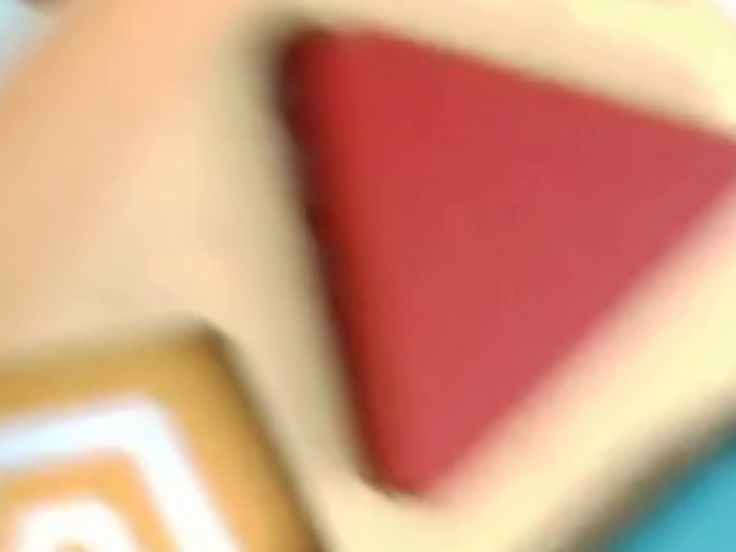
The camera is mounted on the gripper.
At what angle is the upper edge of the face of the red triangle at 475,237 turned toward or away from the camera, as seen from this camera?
2 degrees away
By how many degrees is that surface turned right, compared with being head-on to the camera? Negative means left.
20
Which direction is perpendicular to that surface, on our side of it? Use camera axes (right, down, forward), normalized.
(0.30, -0.01, -0.95)
